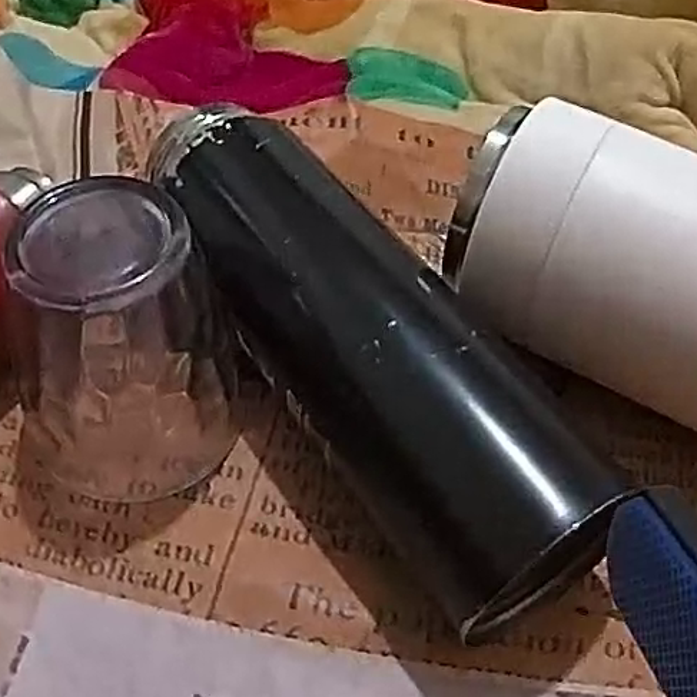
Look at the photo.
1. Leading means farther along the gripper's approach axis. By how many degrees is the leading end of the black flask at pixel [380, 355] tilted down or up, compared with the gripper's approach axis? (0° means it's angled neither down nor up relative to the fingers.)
28° up.
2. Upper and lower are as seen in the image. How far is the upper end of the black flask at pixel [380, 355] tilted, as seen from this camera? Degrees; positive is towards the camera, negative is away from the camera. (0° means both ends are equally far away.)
-33
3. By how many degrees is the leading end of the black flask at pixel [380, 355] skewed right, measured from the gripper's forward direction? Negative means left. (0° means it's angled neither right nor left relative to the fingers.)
-29
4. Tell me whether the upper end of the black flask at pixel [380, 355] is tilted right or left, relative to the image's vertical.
Left.
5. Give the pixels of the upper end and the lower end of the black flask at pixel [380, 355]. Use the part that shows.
[192, 120] and [563, 592]
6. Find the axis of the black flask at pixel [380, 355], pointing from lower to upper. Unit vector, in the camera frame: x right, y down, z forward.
x=-0.52, y=-0.68, z=0.51
